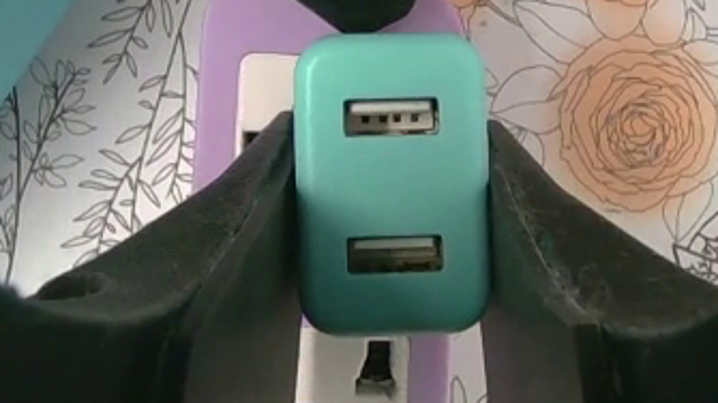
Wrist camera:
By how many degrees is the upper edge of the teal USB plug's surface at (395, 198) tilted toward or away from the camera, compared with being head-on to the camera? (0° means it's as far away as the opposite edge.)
8° toward
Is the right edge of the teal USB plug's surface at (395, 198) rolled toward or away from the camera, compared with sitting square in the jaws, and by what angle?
2° away
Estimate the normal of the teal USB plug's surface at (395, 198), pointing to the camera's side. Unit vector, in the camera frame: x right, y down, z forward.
[-0.03, 0.14, -0.99]
